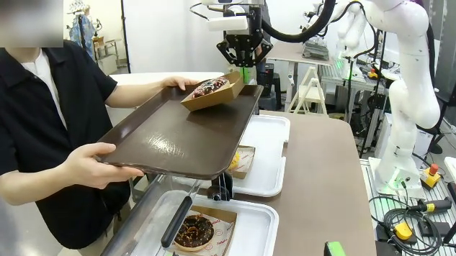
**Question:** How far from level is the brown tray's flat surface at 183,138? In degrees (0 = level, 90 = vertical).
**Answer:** 4 degrees.

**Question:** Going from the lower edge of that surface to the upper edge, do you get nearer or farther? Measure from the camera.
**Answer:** Farther.

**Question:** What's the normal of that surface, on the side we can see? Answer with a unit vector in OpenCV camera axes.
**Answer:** x=-0.06, y=-0.88, z=-0.47

